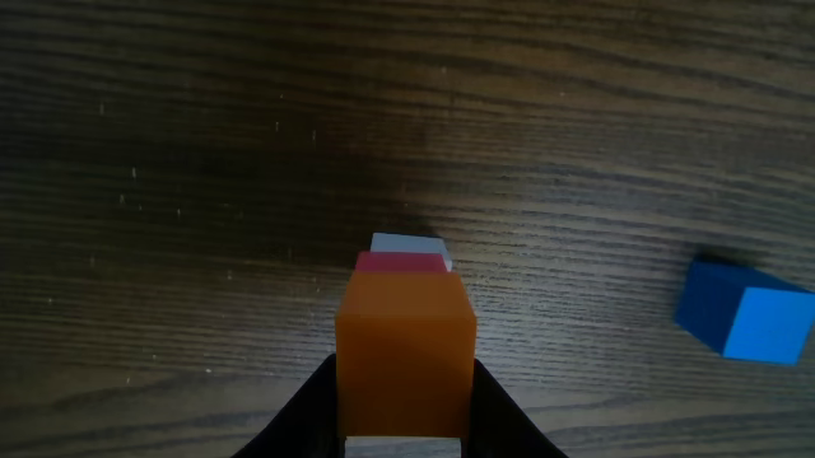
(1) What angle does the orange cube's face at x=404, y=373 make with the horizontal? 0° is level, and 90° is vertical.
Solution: 5°
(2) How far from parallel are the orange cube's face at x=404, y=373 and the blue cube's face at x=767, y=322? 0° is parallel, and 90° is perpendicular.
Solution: 4°
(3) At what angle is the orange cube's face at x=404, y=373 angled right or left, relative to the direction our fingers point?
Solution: 4° right
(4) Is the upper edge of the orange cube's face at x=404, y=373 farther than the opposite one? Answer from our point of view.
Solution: no
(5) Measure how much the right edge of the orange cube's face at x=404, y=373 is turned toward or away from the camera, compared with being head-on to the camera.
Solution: 0°
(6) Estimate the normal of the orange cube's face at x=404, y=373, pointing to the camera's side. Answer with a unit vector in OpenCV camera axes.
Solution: x=0.01, y=0.16, z=-0.99
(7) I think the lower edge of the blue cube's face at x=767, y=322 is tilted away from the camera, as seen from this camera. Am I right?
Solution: yes
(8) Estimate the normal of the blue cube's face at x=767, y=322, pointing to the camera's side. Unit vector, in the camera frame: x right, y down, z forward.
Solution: x=0.02, y=0.22, z=-0.98
